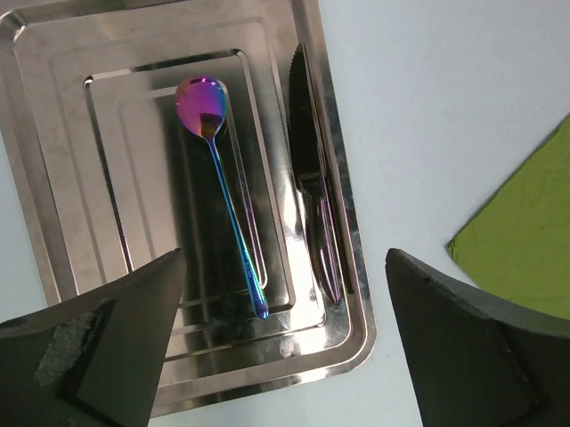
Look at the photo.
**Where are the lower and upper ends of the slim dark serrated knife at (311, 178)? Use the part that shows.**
(330, 303) and (291, 45)

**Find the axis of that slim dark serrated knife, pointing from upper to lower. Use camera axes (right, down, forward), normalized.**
(0.16, 0.98, 0.07)

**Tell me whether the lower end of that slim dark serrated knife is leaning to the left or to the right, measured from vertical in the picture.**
right

